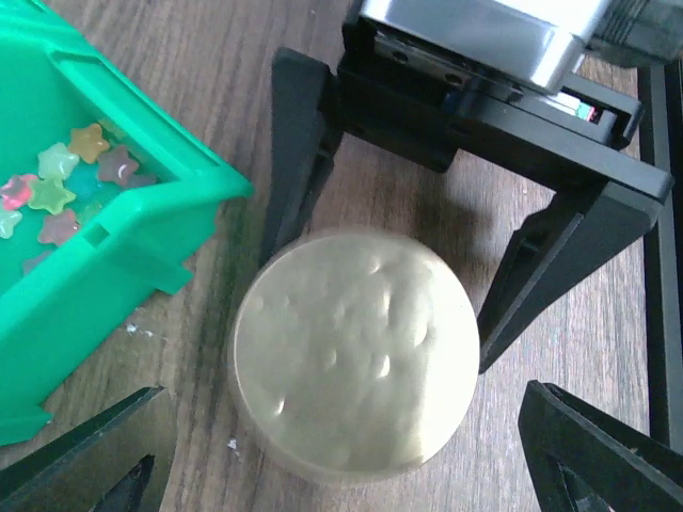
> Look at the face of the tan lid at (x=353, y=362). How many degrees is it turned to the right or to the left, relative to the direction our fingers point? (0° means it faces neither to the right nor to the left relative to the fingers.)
2° right
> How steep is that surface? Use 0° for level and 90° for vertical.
1°
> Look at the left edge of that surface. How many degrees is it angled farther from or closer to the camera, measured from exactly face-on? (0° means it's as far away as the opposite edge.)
2° closer
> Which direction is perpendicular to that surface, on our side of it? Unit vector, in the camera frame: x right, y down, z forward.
x=0.00, y=-0.24, z=-0.97
